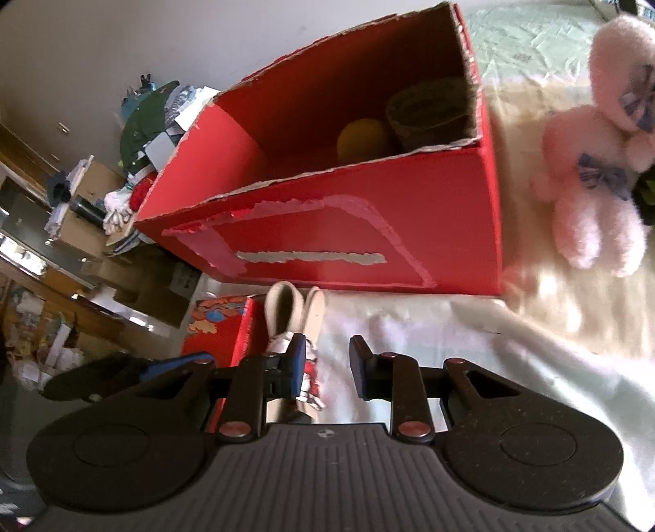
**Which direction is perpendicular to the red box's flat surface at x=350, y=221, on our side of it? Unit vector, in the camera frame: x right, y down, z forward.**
[-0.25, 0.89, -0.39]

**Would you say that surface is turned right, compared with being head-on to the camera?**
No.

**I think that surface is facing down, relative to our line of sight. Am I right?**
Yes.

